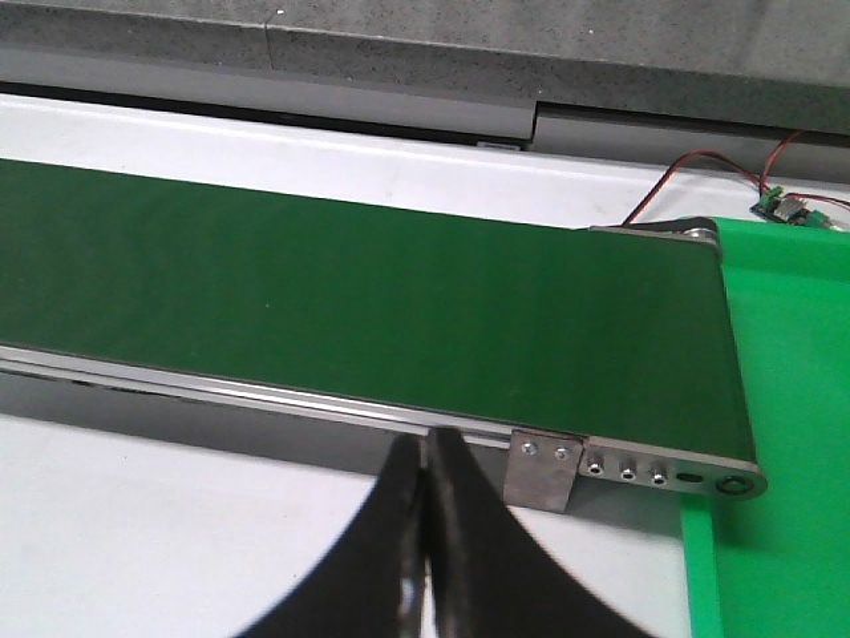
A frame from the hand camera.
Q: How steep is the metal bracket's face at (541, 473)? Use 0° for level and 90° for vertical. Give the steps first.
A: Normal (right, down, forward): x=-0.17, y=0.73, z=-0.66
Up: x=0.01, y=-0.66, z=-0.75
Result: 89 deg
